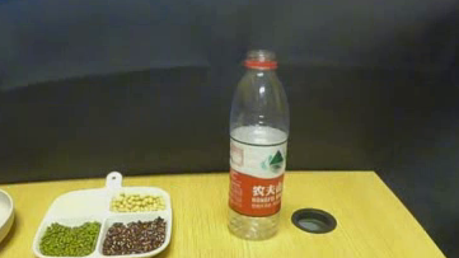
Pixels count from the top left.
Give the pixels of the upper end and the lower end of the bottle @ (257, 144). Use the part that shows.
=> (258, 50) and (250, 238)
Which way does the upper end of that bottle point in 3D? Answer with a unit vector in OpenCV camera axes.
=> (0.02, -0.99, -0.16)
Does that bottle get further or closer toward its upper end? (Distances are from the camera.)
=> closer
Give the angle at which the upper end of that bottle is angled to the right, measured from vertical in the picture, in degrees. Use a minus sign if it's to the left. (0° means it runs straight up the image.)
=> 2
